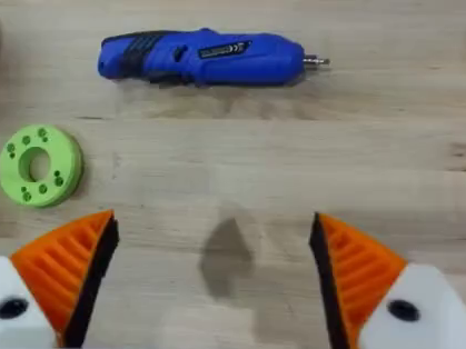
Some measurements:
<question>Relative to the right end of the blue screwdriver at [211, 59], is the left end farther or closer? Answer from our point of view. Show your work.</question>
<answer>Ends: left [96, 54]; right [327, 64]
Axis, right to left (right, down, forward): x=-0.98, y=-0.11, z=0.16
Result: Farther</answer>
